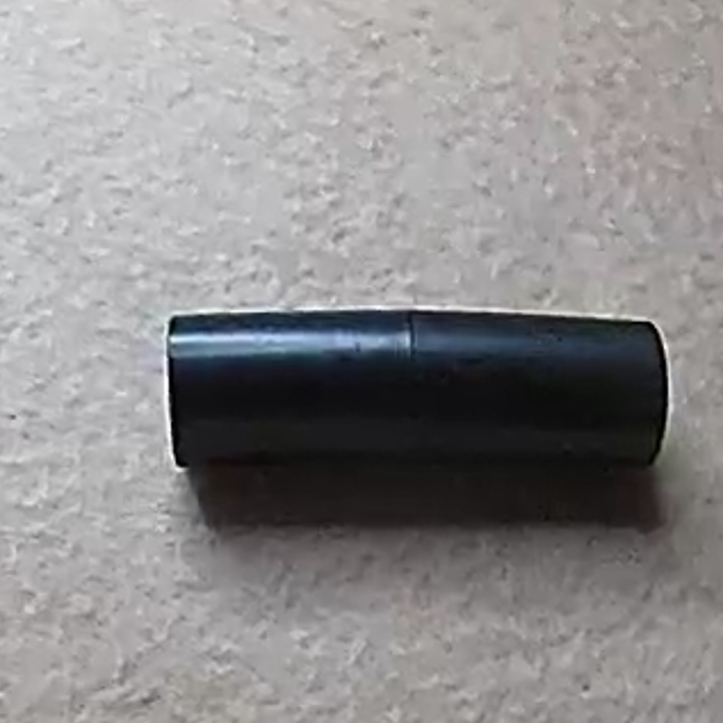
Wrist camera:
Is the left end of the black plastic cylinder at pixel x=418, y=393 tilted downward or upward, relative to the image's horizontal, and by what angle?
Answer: 0 degrees.
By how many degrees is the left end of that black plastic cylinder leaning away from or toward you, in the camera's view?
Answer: Toward by 5 degrees.
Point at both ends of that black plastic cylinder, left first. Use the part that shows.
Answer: x=165, y=397 and x=669, y=400
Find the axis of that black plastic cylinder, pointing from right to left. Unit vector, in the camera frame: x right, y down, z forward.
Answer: (-1.00, 0.01, -0.05)
